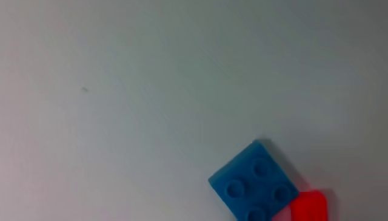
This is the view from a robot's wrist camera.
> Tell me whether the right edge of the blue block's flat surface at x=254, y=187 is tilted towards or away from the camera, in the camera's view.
Away
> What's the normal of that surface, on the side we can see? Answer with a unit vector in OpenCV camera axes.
(0.14, 0.05, -0.99)
